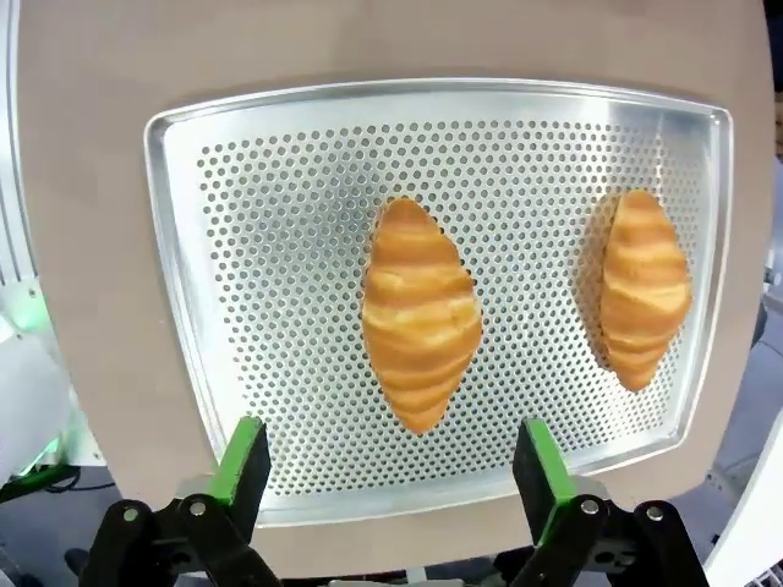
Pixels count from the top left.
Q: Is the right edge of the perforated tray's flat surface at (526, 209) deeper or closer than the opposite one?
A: deeper
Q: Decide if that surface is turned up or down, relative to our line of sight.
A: down
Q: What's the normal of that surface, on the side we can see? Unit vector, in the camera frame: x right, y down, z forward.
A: [0.11, 0.31, -0.94]
